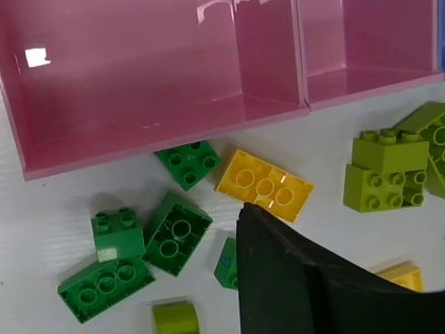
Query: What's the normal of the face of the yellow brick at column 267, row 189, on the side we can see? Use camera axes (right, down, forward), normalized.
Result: [0.33, 0.22, -0.92]
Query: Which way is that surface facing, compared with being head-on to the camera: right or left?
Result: Right.
